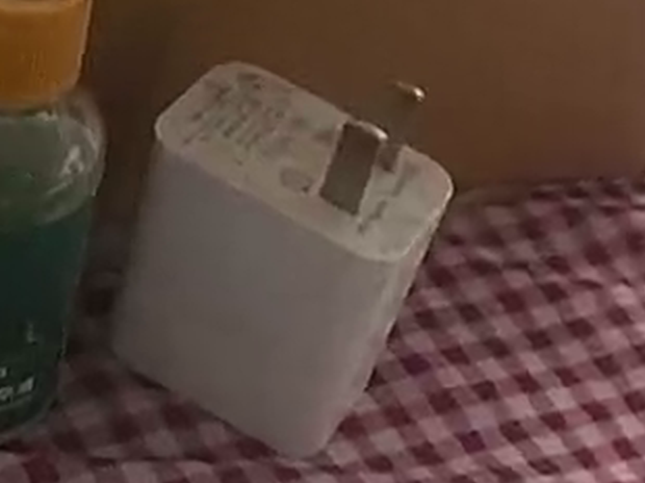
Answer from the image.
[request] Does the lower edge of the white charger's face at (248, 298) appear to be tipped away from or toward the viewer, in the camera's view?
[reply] away
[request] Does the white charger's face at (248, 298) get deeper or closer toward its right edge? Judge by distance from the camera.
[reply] closer
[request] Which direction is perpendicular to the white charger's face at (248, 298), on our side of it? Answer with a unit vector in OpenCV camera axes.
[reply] x=-0.41, y=0.52, z=-0.75
